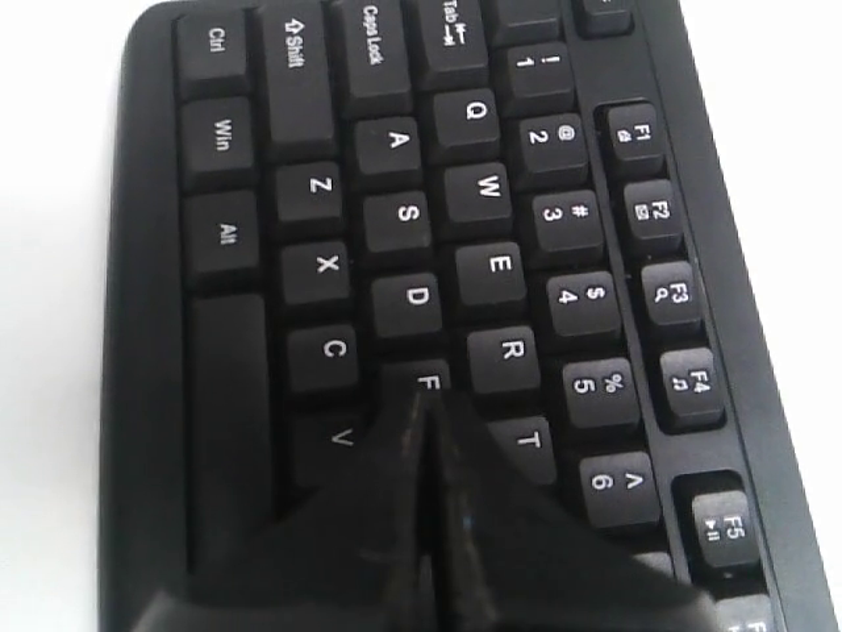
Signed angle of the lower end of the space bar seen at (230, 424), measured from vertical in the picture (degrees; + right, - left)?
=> 2
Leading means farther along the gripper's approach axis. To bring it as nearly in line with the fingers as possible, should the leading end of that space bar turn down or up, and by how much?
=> turn it 55 deg down
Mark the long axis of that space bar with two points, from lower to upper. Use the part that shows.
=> (234, 563) and (226, 295)
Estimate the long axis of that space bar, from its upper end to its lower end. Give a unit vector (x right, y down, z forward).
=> (0.11, 0.97, -0.20)
